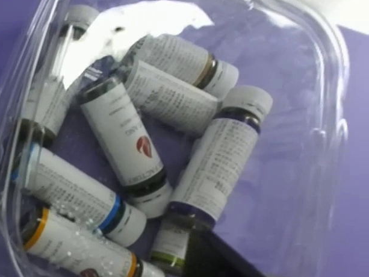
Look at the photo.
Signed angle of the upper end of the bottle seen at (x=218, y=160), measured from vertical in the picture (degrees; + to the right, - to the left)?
27
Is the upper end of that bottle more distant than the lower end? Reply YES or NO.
YES
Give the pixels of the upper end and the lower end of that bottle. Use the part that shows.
(x=256, y=87) and (x=183, y=227)
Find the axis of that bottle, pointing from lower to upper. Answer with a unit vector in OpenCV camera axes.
(0.38, -0.81, 0.45)
